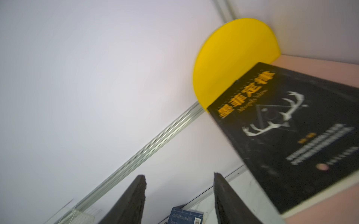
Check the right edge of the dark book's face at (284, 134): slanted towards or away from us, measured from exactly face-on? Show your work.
Normal (right, down, forward): (-0.65, -0.57, -0.50)
Result: towards

